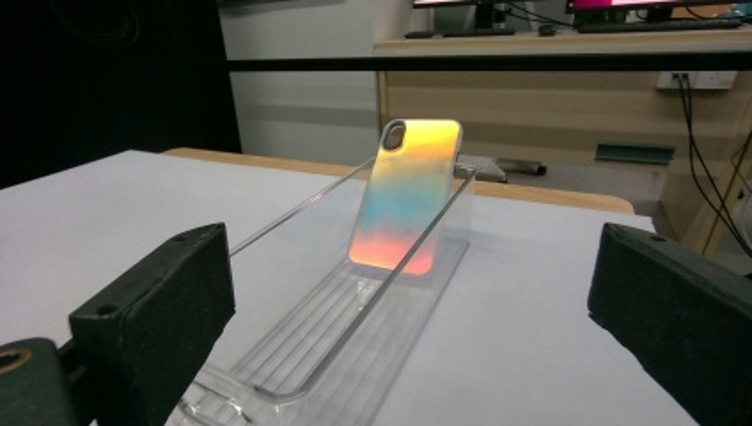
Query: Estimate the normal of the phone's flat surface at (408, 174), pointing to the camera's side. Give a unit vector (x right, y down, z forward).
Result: x=-0.33, y=-0.40, z=-0.86
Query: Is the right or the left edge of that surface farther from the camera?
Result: The left edge
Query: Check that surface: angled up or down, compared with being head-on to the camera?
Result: Up
